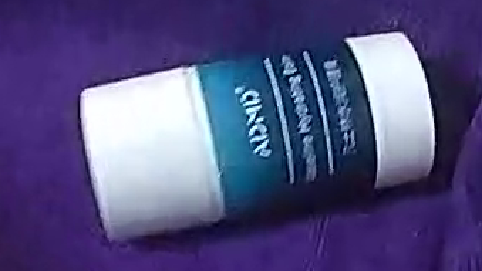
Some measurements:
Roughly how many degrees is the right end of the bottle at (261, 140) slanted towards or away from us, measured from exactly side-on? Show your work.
Ends: right (436, 107); left (86, 176)
Axis, left to right (right, down, forward): x=0.98, y=-0.20, z=0.06
Result: Away by 5 deg
